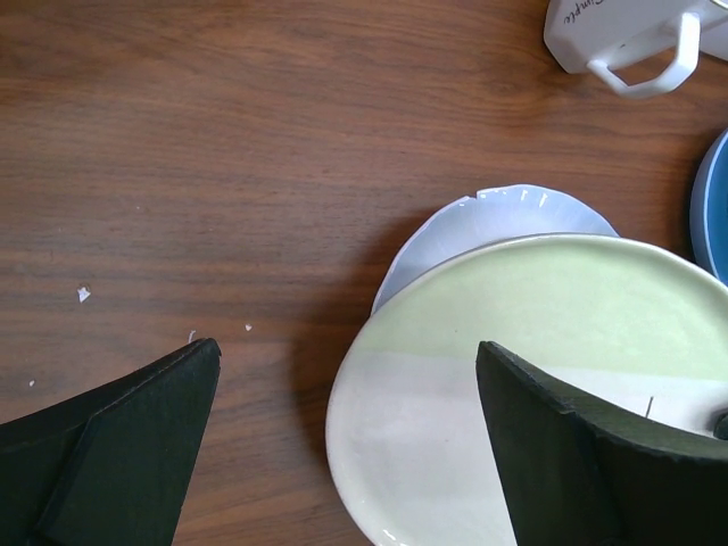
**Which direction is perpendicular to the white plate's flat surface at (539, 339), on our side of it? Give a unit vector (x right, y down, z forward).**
[-0.02, 0.26, -0.97]

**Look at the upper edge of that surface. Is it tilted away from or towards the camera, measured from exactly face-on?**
Towards the camera.

